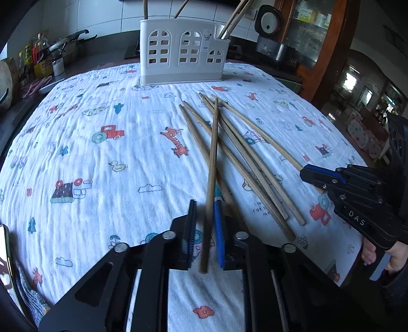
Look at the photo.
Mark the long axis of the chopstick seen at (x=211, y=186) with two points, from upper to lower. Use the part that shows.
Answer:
(x=216, y=98) and (x=204, y=273)
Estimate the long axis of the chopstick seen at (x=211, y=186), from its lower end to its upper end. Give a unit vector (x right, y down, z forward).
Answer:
x=0.09, y=-0.78, z=0.62
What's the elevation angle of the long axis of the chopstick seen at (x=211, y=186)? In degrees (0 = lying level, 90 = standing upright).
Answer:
3°
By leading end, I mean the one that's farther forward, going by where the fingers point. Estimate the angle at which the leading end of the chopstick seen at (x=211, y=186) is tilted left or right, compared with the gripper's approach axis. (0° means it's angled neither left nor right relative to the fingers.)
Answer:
6° right
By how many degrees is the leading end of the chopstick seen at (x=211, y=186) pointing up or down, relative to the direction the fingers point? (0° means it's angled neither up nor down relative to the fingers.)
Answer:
36° up
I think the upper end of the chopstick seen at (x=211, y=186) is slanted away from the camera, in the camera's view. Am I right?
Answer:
yes
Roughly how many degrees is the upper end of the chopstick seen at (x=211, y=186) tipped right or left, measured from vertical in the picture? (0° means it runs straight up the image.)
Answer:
4° right
